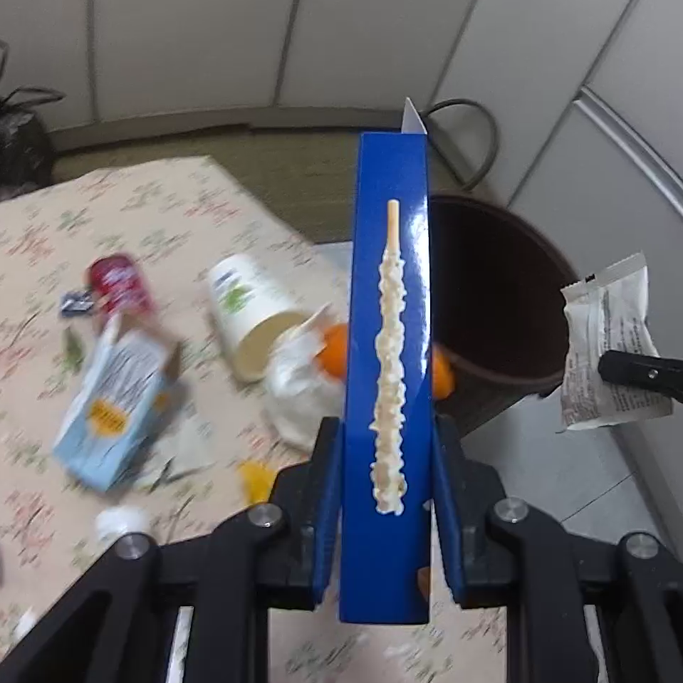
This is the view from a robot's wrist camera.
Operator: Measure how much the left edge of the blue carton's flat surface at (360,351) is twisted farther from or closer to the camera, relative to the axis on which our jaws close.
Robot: Farther from the camera by 3 deg
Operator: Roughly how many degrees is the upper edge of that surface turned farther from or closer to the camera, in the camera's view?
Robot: Farther from the camera by 17 deg
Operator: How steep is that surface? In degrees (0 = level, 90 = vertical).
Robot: 24 deg
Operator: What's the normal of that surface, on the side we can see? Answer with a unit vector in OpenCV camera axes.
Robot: (-0.13, -0.30, -0.94)
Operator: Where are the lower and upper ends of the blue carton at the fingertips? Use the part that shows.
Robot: (382,623) and (393,119)
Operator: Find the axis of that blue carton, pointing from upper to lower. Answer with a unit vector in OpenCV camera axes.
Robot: (-0.05, 0.95, -0.31)
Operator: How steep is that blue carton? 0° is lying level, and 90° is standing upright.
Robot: 14 deg
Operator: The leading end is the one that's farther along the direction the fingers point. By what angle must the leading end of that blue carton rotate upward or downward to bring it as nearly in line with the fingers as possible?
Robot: Turn it downward by 54 deg
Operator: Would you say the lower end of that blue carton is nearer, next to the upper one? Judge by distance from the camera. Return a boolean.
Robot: True
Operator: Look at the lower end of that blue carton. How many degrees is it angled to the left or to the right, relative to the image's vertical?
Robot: To the left by 1 deg
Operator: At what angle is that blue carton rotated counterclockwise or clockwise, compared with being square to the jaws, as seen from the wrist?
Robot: Clockwise by 1 deg
